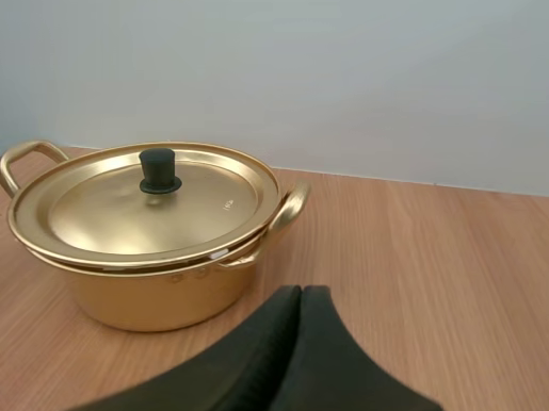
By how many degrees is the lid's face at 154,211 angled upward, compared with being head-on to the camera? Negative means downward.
58
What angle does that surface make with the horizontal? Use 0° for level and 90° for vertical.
1°.
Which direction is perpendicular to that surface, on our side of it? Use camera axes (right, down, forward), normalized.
(-0.01, -0.85, -0.53)
